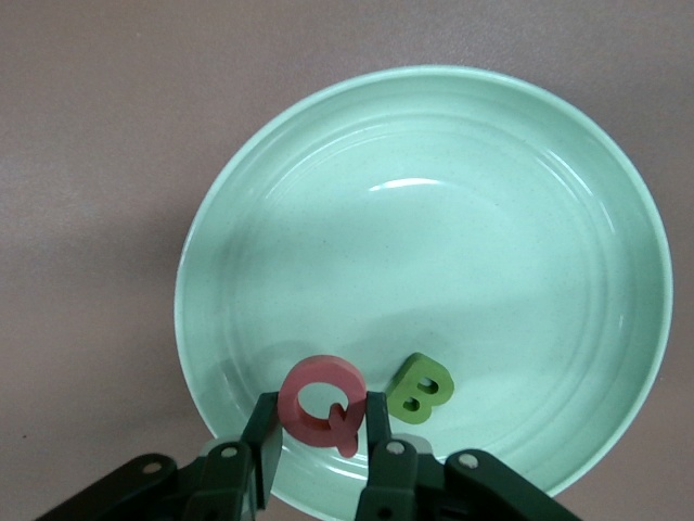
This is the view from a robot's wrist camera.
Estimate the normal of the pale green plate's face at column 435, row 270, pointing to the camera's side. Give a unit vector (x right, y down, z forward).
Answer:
x=-0.01, y=0.22, z=-0.97
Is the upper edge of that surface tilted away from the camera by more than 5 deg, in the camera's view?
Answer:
No
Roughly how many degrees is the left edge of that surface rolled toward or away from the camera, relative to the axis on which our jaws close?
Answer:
1 deg away from the camera
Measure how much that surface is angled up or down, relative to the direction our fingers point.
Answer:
7 deg down
